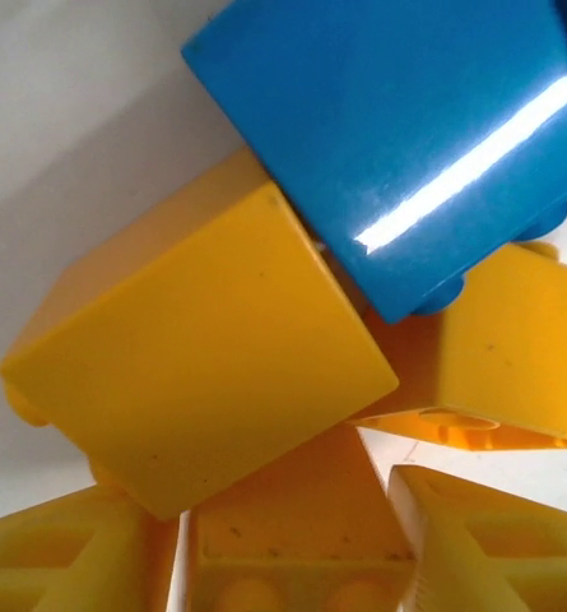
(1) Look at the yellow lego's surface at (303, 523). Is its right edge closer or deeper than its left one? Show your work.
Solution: Normal (right, down, forward): x=0.18, y=-0.82, z=-0.54
Result: Deeper.
